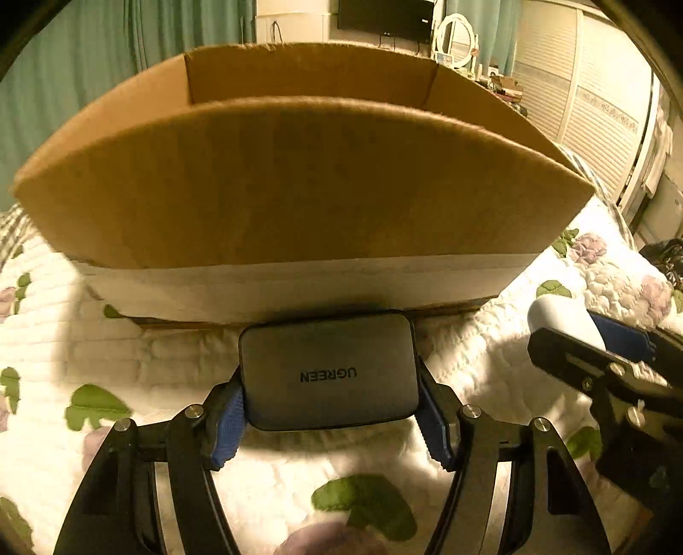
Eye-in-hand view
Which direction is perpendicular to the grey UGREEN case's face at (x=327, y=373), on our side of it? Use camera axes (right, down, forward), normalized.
[-0.01, -0.30, -0.95]
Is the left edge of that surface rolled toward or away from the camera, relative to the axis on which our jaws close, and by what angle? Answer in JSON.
{"direction": "away", "degrees": 3}
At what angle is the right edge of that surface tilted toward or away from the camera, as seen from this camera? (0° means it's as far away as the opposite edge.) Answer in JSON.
{"direction": "toward", "degrees": 3}
